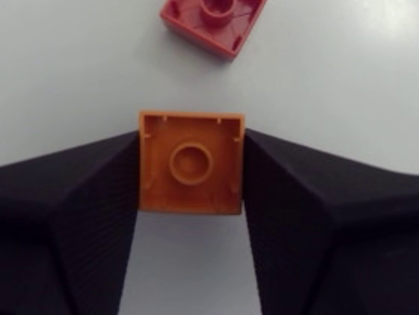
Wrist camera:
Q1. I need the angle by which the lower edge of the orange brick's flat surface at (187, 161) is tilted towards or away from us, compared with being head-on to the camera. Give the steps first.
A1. Normal (right, down, forward): (0.03, 0.18, -0.98)
Result: Away from us by 11°.

